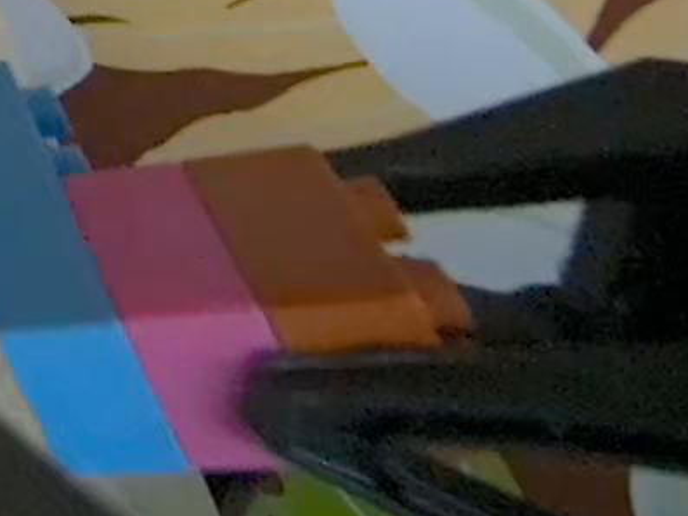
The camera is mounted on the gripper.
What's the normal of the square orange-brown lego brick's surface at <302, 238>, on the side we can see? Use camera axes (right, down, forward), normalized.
[-0.14, -0.68, -0.72]
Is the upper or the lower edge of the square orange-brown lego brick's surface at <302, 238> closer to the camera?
lower
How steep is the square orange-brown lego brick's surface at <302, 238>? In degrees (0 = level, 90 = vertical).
83 degrees
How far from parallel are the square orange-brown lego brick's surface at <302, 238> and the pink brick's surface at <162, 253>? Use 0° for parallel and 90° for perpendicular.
1 degree
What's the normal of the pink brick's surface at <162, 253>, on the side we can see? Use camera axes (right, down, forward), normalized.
[-0.16, -0.68, -0.72]
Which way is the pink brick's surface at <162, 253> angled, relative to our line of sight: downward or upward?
up
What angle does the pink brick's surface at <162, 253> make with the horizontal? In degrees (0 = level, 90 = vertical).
84 degrees
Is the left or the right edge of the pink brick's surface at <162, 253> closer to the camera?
right
